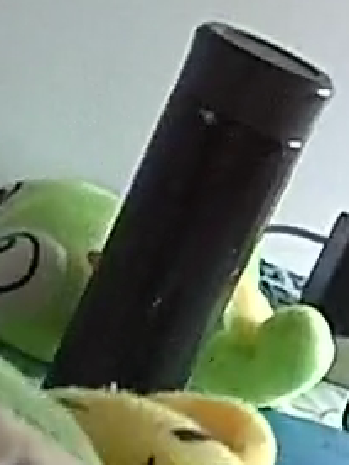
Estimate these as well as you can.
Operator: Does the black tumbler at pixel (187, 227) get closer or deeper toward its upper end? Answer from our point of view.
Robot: closer
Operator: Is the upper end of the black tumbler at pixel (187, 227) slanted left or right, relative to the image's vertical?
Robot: right
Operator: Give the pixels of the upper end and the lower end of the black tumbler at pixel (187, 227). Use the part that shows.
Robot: (275, 46) and (97, 408)
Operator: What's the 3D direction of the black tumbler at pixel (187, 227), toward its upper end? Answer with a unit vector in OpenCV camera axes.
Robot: [0.42, -0.86, -0.29]
